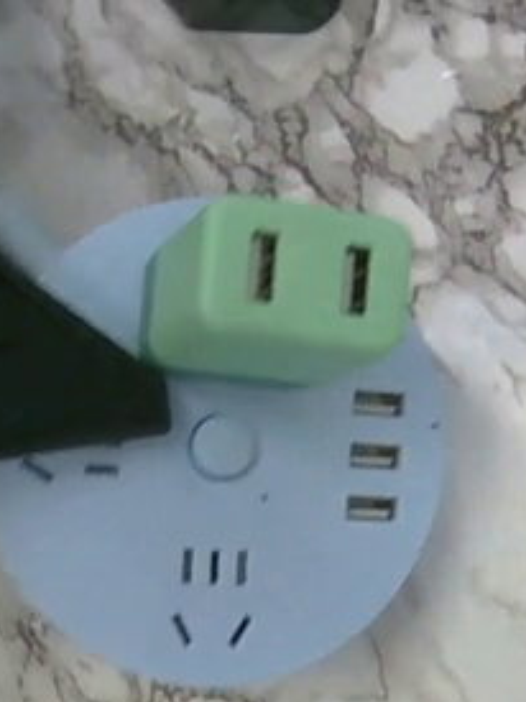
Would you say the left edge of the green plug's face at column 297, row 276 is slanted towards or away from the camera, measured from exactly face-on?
towards the camera
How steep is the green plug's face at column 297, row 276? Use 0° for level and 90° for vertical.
40 deg
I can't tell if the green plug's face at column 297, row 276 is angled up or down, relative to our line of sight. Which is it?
up
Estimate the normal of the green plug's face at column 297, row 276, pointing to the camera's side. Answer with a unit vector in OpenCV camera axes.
(0.37, -0.12, -0.92)
